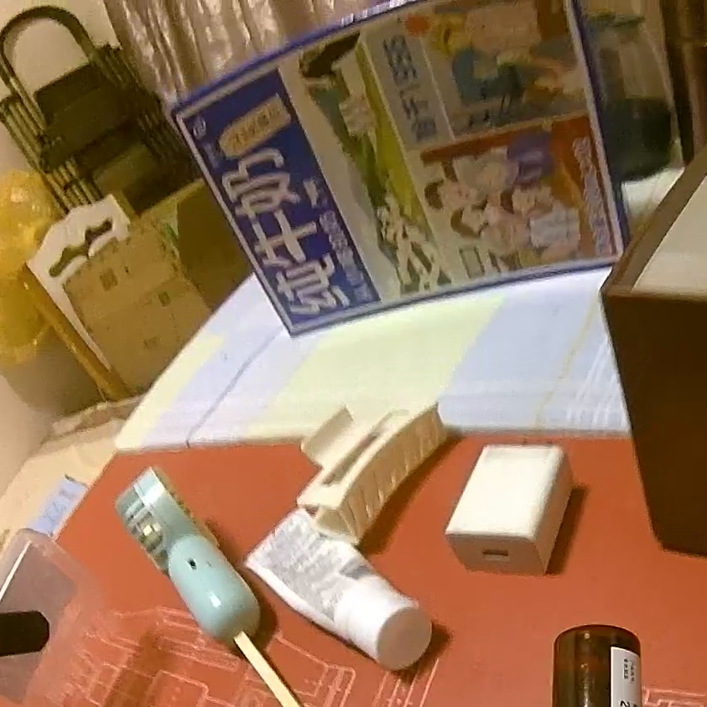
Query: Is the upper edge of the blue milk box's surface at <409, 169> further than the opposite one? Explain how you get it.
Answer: Normal (right, down, forward): [-0.29, 0.60, -0.75]
Result: no
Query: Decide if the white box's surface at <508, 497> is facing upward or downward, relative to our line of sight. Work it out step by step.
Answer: Normal (right, down, forward): [-0.45, -0.79, -0.42]
Result: up
